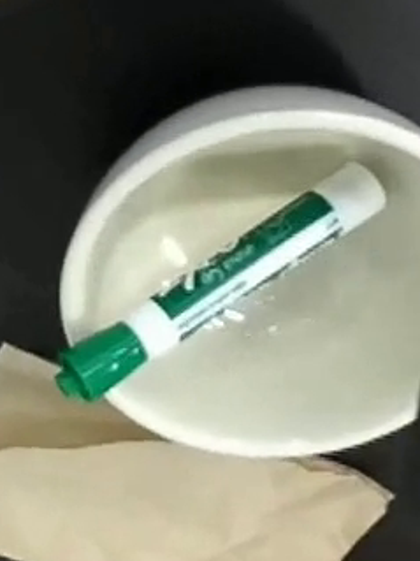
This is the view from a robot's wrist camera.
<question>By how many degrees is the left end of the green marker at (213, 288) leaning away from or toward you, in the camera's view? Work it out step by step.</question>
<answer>Ends: left (61, 391); right (375, 177)
Axis, right to left (right, down, forward): x=-0.78, y=0.55, z=-0.31
Result: 18 degrees toward</answer>
